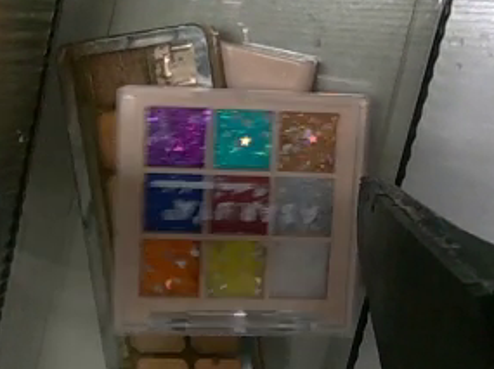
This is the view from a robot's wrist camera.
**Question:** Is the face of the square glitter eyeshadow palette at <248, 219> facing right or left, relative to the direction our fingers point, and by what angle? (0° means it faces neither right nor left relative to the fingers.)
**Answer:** right by 8 deg

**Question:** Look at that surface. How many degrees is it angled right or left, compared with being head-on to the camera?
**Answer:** right by 9 deg

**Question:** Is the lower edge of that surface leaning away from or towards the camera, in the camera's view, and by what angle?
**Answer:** away by 14 deg

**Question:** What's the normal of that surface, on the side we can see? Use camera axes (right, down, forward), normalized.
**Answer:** [0.15, 0.19, -0.97]

